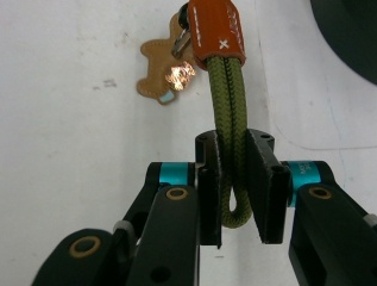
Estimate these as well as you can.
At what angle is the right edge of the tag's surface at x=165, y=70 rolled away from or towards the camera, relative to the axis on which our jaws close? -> 6° towards the camera
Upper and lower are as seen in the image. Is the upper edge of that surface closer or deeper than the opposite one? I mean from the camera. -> deeper
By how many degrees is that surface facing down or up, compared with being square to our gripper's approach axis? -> 26° up
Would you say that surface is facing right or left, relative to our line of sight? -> left
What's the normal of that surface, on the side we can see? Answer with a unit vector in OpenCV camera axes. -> x=-0.16, y=-0.14, z=-0.98
